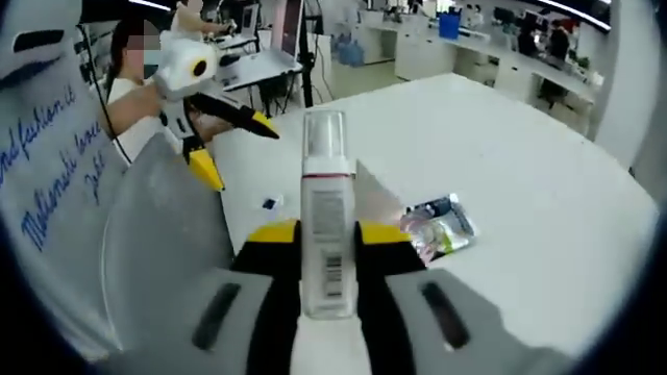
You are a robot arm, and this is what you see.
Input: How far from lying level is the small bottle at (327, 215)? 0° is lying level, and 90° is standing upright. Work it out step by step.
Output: Ends: upper (323, 110); lower (333, 318)
Axis, lower to upper (right, down, forward): [-0.05, -0.98, 0.19]
Up: [-0.04, -0.69, -0.72]
Result: 33 degrees
